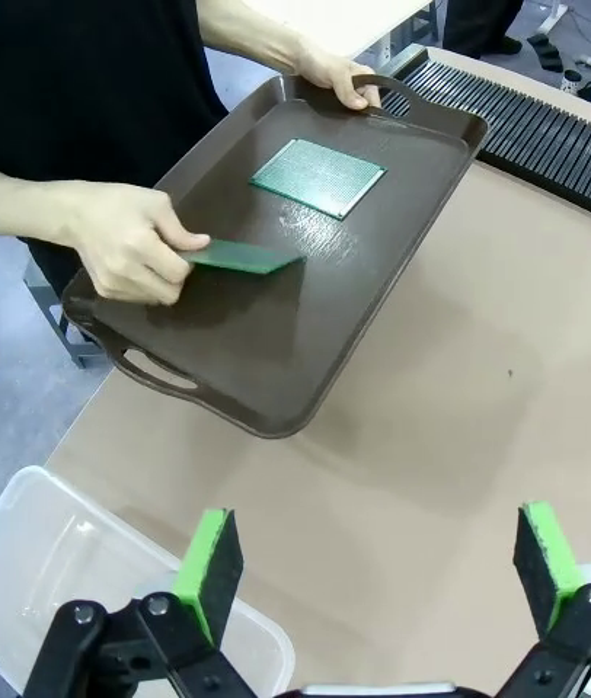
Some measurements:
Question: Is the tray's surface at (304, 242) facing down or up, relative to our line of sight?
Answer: Up

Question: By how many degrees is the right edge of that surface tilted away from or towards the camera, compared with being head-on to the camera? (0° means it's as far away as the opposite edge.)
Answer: Towards by 12 deg

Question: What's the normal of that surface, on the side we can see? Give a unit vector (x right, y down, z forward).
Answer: x=-0.19, y=-0.48, z=-0.86

